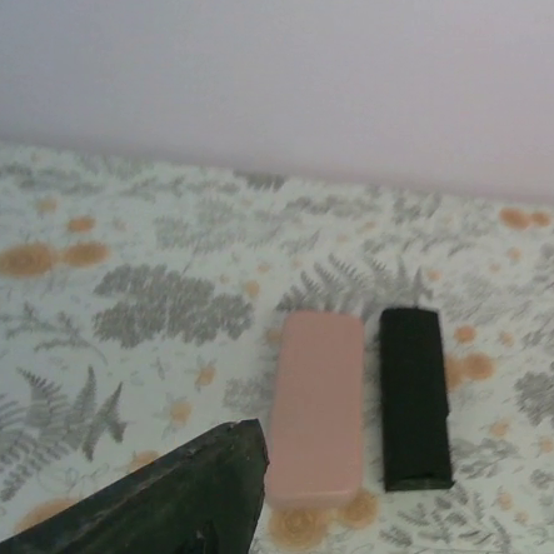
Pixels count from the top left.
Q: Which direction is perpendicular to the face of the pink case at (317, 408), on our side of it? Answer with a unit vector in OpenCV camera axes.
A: x=0.04, y=-0.66, z=-0.75
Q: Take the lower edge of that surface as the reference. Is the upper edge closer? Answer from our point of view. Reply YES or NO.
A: NO
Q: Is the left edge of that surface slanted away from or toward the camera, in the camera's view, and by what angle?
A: 4° toward the camera.
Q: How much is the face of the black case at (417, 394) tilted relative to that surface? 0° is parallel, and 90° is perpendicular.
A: 2°.
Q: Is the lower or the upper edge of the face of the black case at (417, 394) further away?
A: The upper edge.
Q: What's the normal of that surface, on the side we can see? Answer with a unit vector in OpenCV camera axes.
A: x=0.00, y=-0.65, z=-0.76
